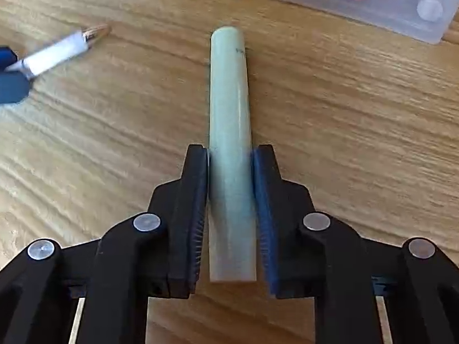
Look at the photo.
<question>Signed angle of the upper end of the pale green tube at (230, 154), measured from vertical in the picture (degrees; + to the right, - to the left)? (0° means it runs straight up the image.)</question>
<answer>-2</answer>
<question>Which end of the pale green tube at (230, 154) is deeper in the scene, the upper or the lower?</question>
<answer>upper</answer>
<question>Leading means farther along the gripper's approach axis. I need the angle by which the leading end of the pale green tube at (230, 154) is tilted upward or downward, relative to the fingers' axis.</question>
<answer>up by 39 degrees</answer>
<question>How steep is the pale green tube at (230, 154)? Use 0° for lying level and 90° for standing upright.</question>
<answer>0 degrees</answer>
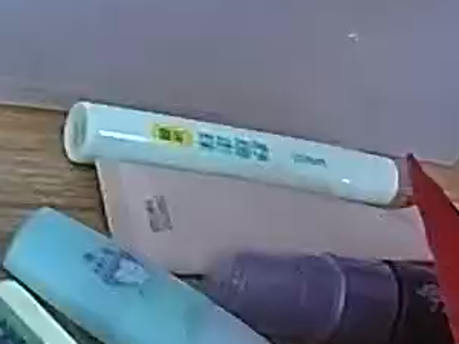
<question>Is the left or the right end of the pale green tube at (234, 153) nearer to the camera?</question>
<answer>left</answer>
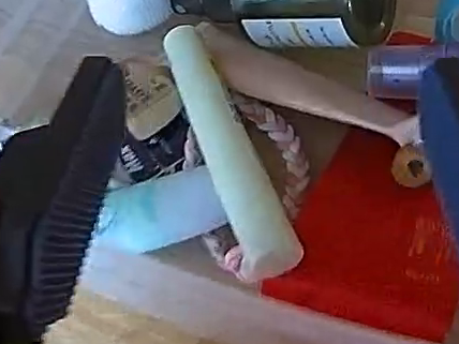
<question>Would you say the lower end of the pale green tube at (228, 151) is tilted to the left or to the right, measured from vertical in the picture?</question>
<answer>right</answer>
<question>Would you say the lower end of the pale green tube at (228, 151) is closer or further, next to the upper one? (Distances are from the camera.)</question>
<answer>closer</answer>
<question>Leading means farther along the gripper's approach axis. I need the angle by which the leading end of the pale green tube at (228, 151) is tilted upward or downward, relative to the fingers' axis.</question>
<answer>up by 14 degrees</answer>
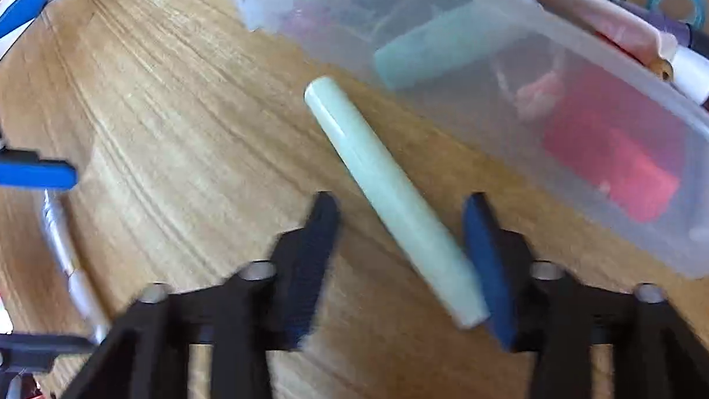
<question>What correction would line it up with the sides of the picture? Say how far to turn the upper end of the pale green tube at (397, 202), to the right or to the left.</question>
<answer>turn it right by 35 degrees</answer>
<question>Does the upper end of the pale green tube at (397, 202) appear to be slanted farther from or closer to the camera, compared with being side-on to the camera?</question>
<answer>farther</answer>
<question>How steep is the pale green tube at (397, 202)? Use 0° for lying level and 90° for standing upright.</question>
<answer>1 degree</answer>
